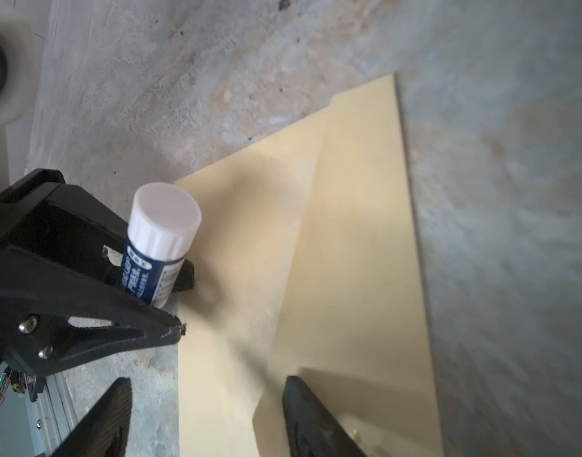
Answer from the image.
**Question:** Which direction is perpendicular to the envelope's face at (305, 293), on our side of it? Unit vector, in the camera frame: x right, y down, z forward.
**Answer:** x=-0.43, y=-0.11, z=-0.90

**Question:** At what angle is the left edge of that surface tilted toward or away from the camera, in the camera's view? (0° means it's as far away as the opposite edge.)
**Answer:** 23° away.

